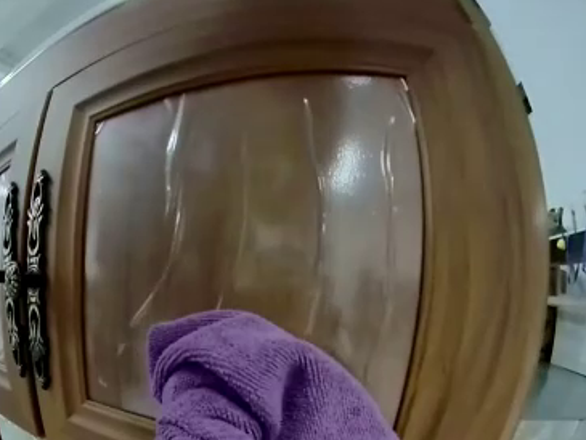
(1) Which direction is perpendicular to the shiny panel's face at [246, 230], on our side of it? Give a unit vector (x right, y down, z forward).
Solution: (-0.04, -0.29, -0.96)
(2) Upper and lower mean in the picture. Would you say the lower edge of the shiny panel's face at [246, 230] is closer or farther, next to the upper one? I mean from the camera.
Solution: closer
